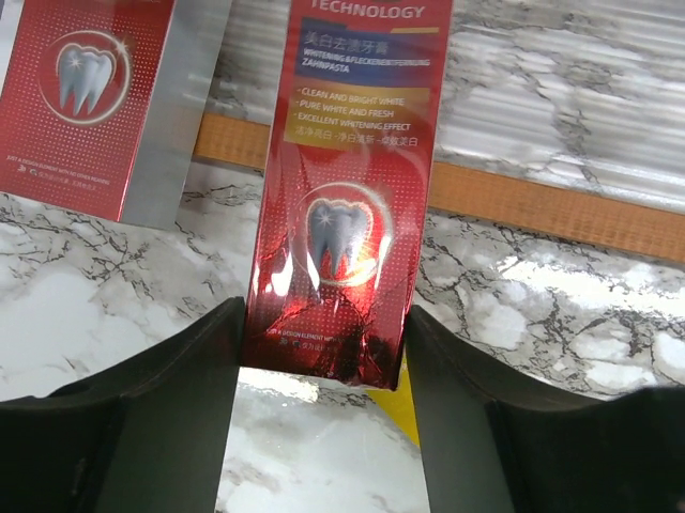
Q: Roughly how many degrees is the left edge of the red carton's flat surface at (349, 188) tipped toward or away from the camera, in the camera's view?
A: away from the camera by 2 degrees
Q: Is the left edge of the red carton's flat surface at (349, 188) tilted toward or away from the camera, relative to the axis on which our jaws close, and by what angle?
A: away from the camera by 3 degrees
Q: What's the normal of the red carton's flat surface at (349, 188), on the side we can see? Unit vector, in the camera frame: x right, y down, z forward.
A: [-0.06, -0.01, -1.00]
